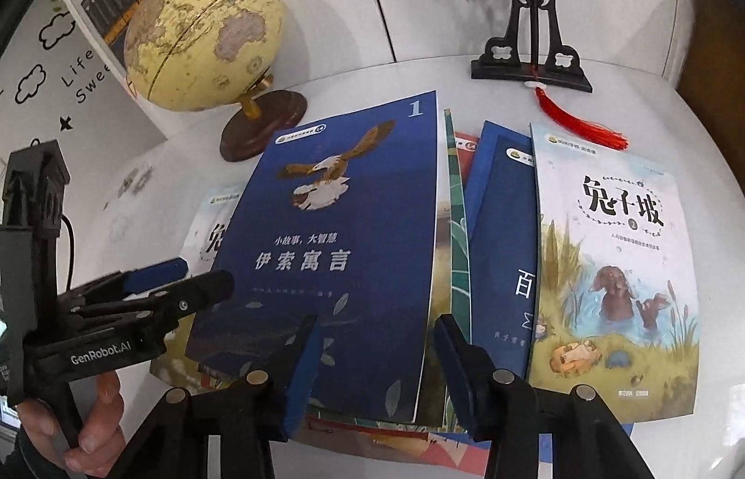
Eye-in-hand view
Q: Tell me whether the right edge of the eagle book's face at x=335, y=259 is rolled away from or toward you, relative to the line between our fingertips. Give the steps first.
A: Normal (right, down, forward): [-0.35, -0.51, -0.79]
Line between the fingertips: [1.00, 0.00, -0.01]
Result: Toward
